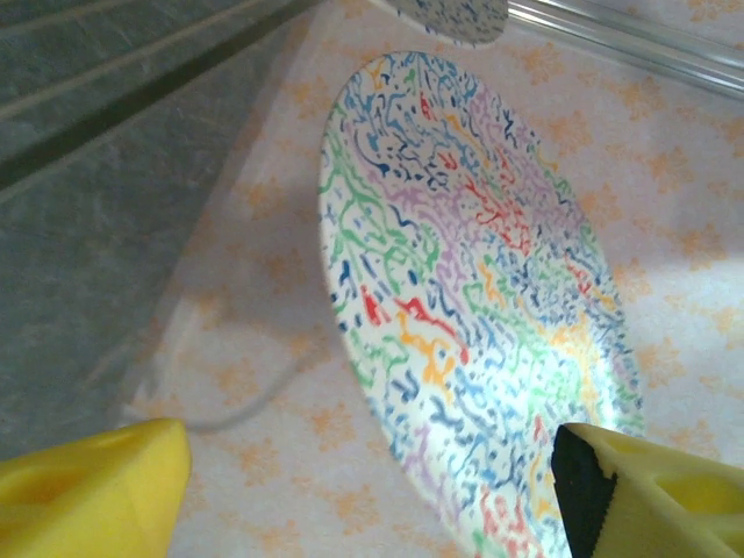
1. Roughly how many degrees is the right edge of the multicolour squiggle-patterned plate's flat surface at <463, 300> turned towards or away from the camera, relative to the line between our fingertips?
away by 44°
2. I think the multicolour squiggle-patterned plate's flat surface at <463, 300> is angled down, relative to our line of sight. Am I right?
no
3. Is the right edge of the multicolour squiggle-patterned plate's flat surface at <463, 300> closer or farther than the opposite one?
farther
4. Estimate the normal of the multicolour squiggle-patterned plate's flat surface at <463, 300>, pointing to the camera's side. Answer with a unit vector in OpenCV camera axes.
(0.68, -0.31, -0.67)
